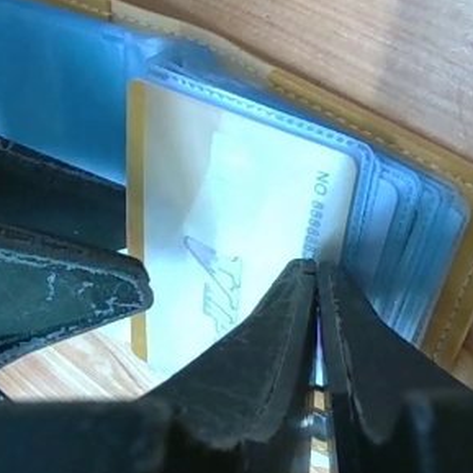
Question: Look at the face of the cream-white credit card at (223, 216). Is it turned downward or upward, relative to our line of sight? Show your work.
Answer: Normal (right, down, forward): (-0.53, 0.48, -0.70)
Result: Down.

